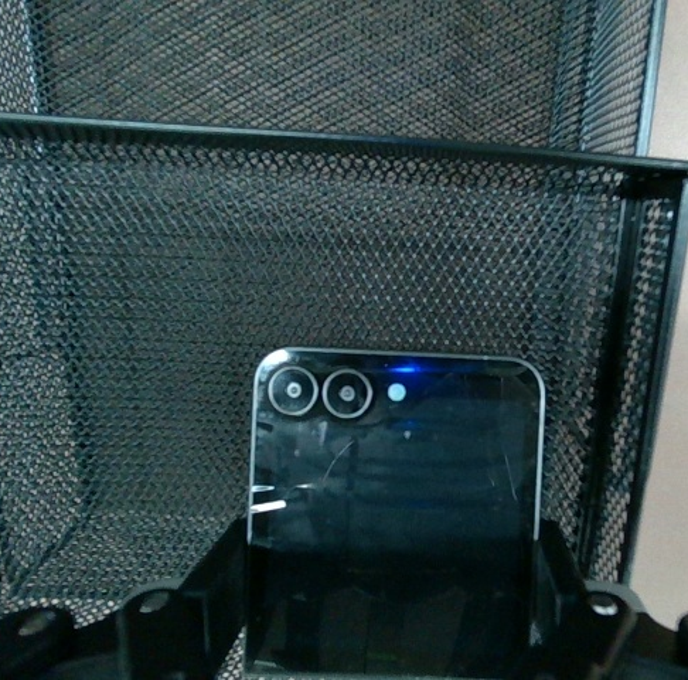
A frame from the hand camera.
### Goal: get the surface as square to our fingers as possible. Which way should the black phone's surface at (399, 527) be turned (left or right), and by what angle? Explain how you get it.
Normal (right, down, forward): [-0.17, -0.01, -0.99]
Fingers: [0.15, -0.11, 0.98]
Result: Turn it 1° right

